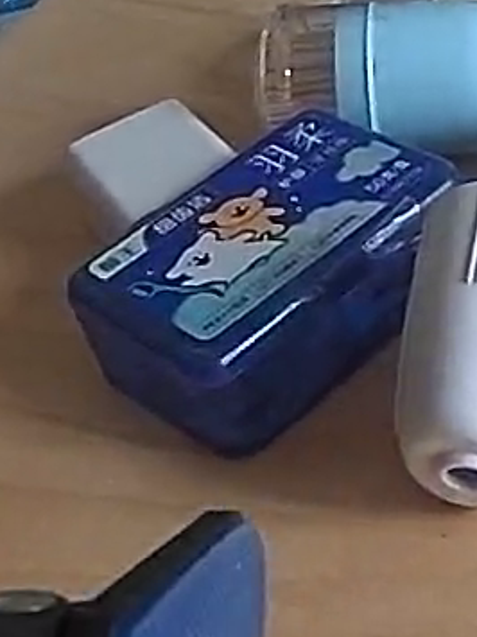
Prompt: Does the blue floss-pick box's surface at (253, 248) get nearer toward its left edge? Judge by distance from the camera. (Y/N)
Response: N

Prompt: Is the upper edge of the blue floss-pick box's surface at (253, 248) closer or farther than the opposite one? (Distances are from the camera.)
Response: farther

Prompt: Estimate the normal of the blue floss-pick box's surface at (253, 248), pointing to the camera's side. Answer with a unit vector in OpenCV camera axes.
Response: x=-0.23, y=-0.73, z=-0.64

